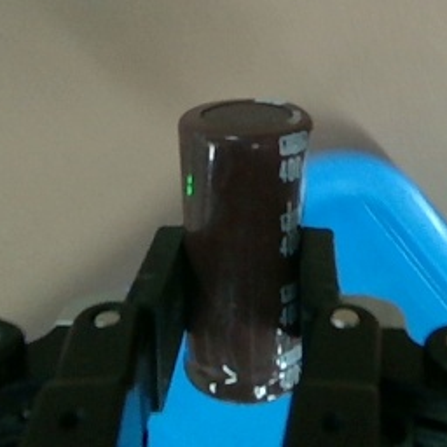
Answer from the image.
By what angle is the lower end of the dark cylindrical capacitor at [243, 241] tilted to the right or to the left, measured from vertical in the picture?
right by 2°

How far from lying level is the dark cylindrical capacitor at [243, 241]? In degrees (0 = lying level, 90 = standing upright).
4°

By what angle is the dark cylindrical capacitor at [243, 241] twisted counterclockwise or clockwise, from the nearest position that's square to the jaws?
CCW by 1°

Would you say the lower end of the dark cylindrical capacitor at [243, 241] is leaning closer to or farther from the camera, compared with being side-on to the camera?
farther

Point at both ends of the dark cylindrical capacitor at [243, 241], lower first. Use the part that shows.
[250, 400] and [237, 100]

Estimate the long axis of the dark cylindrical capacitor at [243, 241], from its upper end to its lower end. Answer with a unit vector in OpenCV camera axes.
x=0.05, y=0.92, z=0.40

